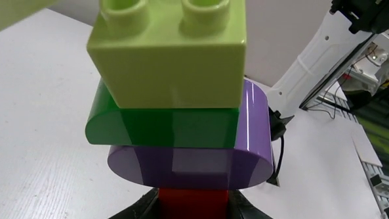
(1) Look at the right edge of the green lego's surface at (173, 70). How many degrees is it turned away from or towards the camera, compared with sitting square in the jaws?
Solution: 0°
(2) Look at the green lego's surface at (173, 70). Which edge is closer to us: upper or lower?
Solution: the upper edge
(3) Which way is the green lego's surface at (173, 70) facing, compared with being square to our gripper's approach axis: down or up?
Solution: down
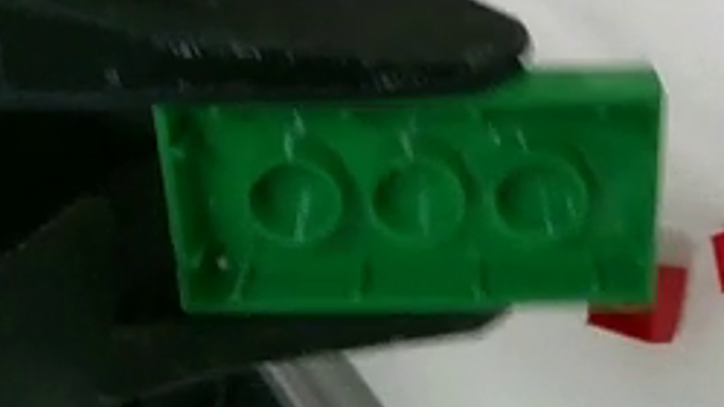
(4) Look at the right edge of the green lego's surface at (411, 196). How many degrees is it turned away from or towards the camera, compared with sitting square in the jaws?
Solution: towards the camera by 2°
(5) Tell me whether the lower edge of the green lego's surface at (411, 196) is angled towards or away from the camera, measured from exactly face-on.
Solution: away from the camera
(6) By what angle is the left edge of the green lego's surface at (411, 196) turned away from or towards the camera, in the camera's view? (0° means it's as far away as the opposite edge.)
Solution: away from the camera by 6°
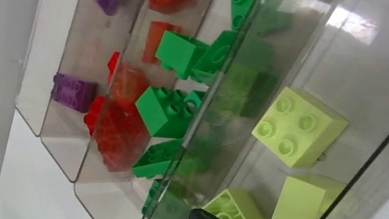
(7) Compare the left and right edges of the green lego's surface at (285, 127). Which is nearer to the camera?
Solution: the right edge
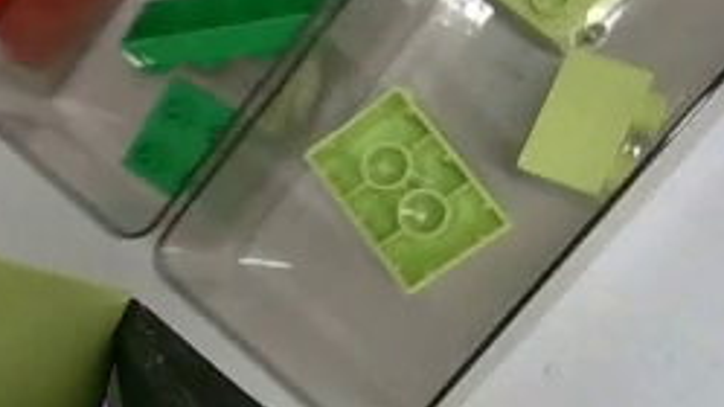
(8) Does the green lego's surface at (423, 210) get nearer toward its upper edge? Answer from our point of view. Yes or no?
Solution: no
